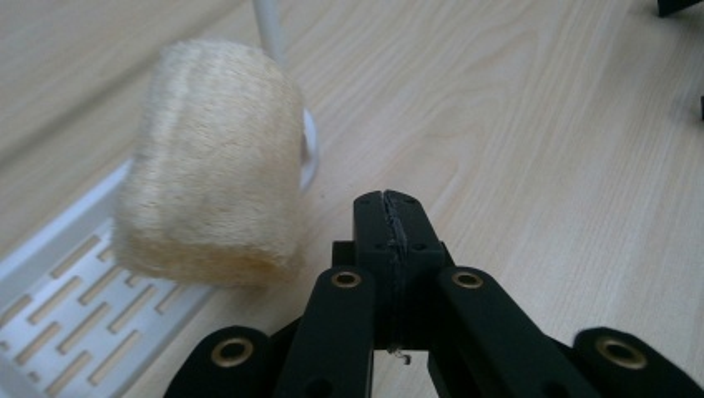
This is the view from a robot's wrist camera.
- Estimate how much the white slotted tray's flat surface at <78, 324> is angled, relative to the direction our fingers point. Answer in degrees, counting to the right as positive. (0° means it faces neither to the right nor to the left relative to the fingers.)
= 5
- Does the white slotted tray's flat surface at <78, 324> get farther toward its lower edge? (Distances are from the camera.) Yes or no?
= No.
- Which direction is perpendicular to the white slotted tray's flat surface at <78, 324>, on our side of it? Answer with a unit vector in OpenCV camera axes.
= (0.06, -0.43, -0.90)
